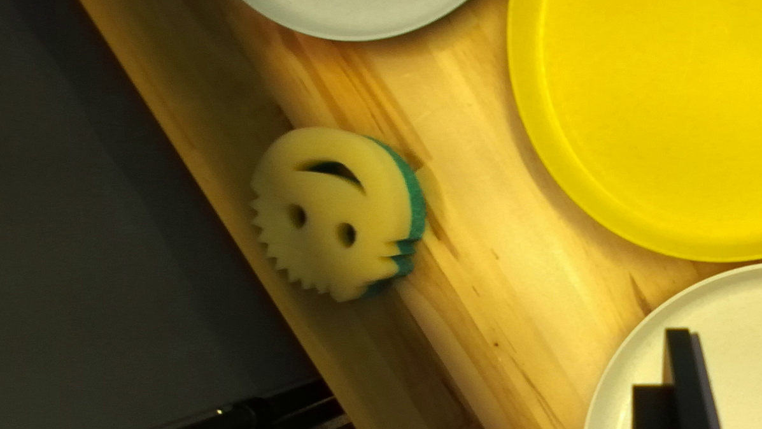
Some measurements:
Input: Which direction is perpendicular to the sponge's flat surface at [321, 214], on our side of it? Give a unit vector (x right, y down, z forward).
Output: x=-0.47, y=-0.02, z=-0.88
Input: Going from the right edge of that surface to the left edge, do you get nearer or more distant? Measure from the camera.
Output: more distant
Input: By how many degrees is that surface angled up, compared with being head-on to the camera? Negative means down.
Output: 1
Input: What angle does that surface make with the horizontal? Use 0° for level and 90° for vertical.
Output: 1°
